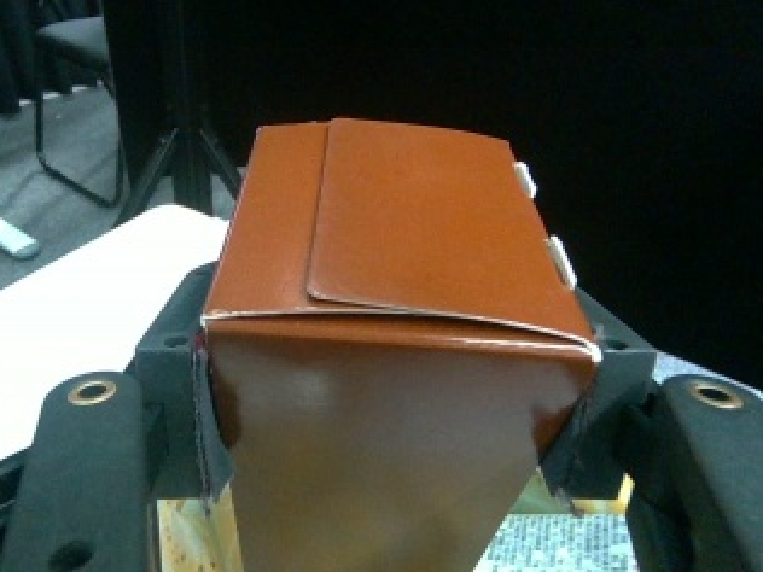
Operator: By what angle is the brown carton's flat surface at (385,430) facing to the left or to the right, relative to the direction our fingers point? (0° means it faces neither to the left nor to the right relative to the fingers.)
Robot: 3 degrees left
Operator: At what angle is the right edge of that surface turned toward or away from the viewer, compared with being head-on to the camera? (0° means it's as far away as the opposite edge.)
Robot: 4 degrees away
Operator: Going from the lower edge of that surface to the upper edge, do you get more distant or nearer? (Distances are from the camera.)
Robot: Nearer
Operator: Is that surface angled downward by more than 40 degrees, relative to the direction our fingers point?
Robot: No
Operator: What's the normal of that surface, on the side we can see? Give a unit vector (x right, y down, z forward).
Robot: (0.05, 0.58, -0.81)
